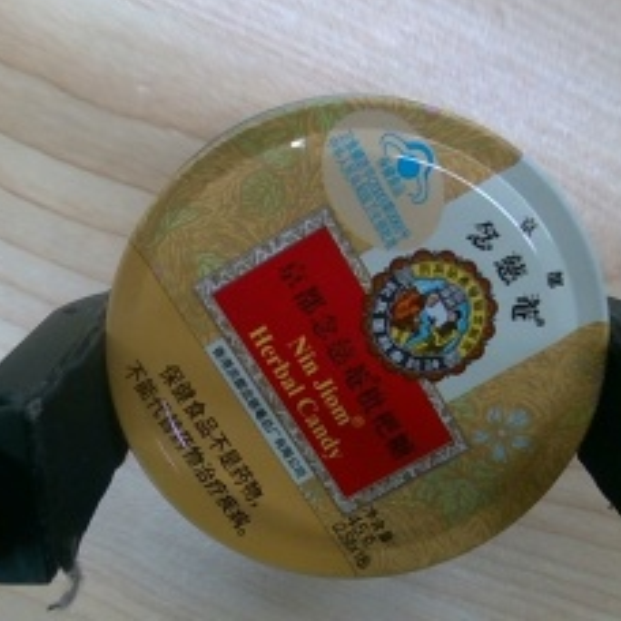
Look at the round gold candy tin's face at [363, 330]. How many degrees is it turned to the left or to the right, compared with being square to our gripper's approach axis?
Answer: left by 2°
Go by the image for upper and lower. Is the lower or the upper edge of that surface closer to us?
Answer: upper
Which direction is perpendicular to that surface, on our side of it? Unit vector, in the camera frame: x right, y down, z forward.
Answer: [-0.01, 0.23, -0.97]
